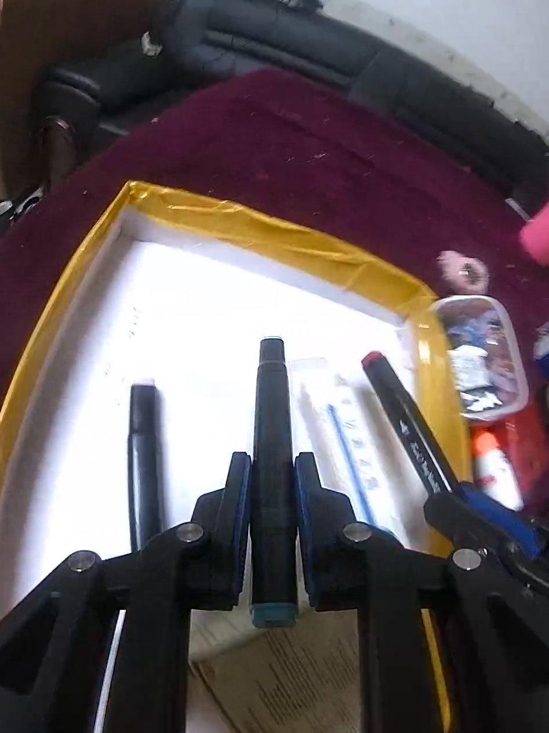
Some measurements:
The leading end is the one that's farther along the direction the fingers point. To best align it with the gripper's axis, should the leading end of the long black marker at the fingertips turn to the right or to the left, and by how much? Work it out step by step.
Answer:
Ends: upper (272,338); lower (273,627)
Axis, lower to upper (right, down, forward): [0.00, -0.65, 0.76]
Fingers: [-0.01, -0.26, 0.97]
Result: 0°.
